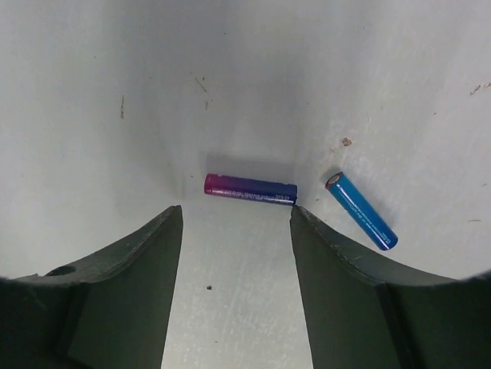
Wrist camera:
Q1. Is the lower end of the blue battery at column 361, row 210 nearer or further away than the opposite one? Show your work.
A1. Ends: lower column 392, row 247; upper column 332, row 176
Axis, upper to lower (right, down, forward): x=0.67, y=0.72, z=0.18
Result: further away

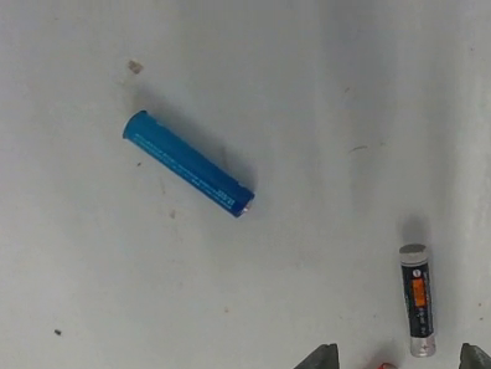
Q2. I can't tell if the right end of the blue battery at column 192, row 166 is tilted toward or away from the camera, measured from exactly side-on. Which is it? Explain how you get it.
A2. Ends: right column 247, row 208; left column 130, row 119
Axis, left to right (right, down, forward): x=0.78, y=0.60, z=-0.15
Result: toward the camera

